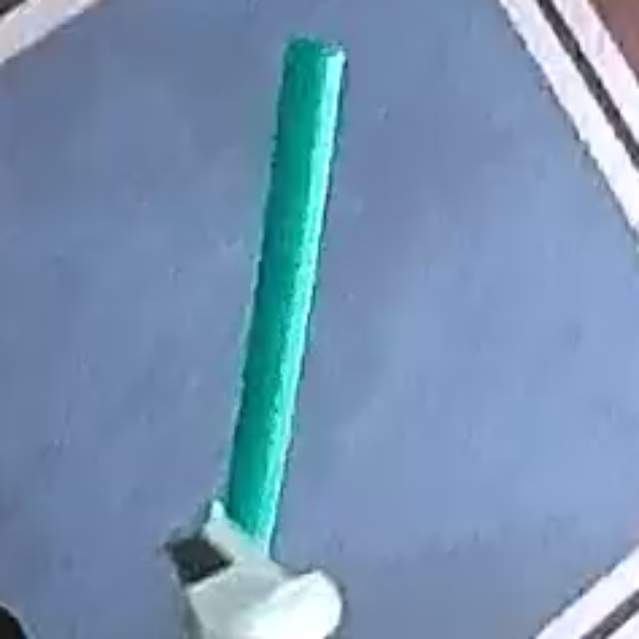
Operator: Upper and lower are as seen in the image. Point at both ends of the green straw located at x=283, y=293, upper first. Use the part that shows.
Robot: x=316, y=39 and x=240, y=545
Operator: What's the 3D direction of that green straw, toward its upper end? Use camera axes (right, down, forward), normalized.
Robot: (0.14, -0.90, -0.41)
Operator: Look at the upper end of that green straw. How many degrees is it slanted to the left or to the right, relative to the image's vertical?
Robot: Right by 9°
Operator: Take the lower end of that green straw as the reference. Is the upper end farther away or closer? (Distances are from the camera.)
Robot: Closer
